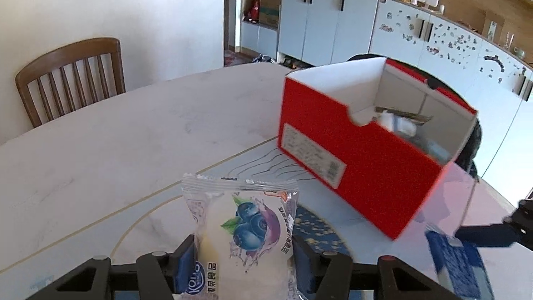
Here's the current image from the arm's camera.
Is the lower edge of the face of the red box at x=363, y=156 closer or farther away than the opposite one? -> farther away
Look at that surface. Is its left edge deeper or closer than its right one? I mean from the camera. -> deeper
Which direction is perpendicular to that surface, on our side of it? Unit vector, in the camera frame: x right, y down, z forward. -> (-0.76, 0.33, -0.56)
